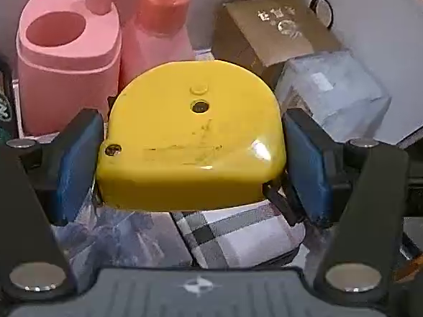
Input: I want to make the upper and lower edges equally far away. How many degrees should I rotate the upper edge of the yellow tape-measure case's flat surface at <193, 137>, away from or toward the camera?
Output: Turn it 37 degrees toward the camera
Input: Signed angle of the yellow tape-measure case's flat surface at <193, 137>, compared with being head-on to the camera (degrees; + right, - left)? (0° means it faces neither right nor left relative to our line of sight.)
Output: -3
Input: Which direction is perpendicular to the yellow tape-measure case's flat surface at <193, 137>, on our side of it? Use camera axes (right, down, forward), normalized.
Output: [-0.02, -0.56, -0.83]
